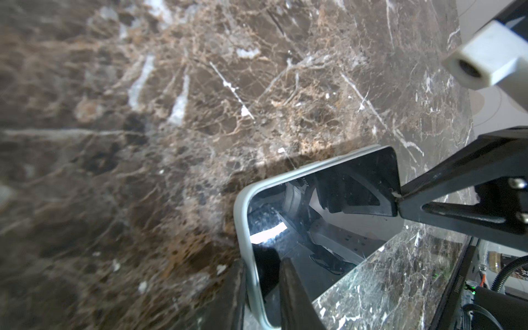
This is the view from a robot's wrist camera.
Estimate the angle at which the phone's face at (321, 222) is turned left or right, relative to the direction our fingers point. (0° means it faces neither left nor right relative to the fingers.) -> Right by 32 degrees
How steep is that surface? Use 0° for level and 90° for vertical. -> 3 degrees
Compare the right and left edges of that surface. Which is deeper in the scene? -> Right
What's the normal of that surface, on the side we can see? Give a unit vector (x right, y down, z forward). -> x=0.50, y=-0.06, z=-0.87
